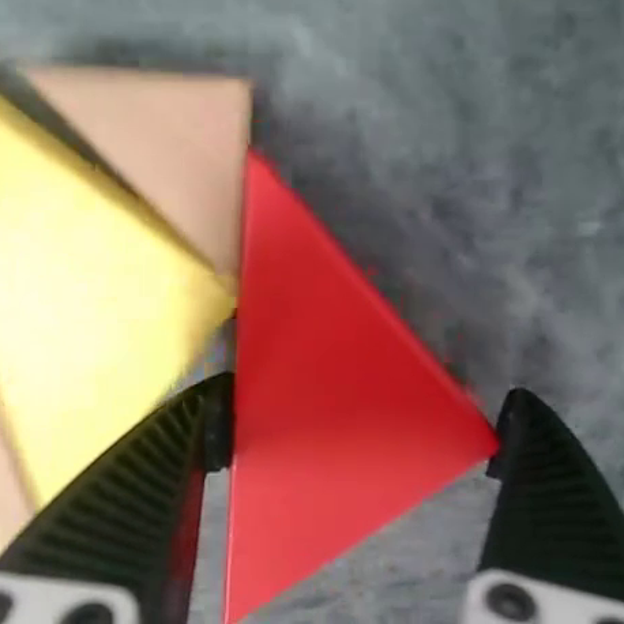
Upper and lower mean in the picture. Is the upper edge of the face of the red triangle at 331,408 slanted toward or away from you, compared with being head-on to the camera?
toward
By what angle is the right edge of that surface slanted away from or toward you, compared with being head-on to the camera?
1 deg toward
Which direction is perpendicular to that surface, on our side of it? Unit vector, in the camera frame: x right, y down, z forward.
(-0.04, 0.38, -0.92)
